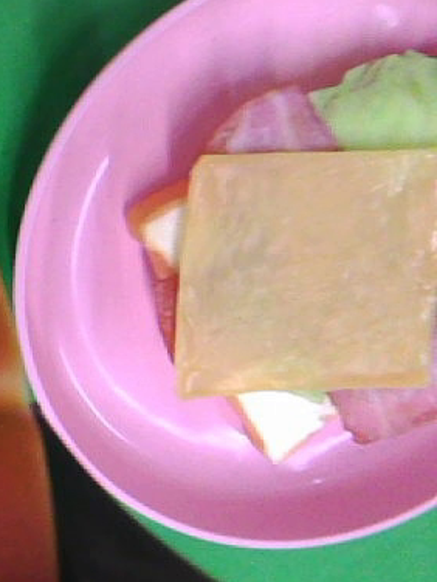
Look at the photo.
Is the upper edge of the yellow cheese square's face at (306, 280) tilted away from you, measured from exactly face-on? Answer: No.
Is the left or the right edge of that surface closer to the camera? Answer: Left.
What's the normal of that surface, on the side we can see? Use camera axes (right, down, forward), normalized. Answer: x=0.36, y=0.25, z=-0.90
